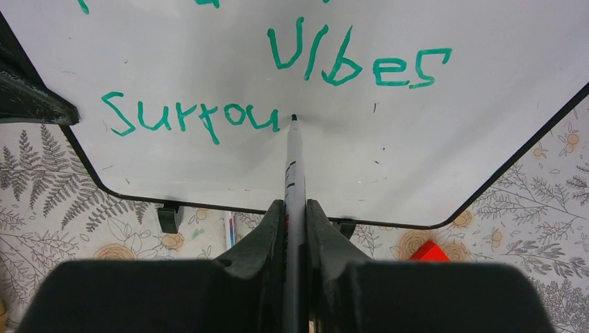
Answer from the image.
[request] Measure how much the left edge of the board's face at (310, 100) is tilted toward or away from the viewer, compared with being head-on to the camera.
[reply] 0 degrees.
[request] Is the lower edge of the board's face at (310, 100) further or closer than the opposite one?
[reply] Further.
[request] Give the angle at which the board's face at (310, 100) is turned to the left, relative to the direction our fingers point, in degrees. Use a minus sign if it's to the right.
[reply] 2
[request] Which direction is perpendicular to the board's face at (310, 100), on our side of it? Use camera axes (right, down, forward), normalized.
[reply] x=-0.04, y=0.76, z=-0.65
